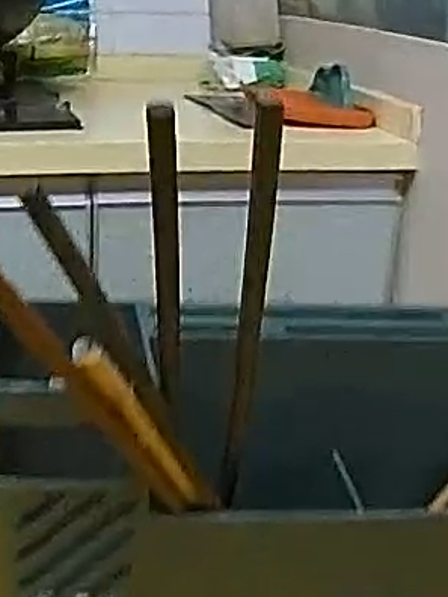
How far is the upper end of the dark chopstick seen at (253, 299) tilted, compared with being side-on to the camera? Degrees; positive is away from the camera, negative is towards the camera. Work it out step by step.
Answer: Ends: upper (271, 89); lower (224, 508)
Axis, lower to upper (right, down, forward): [0.08, -0.83, -0.55]
Result: -35
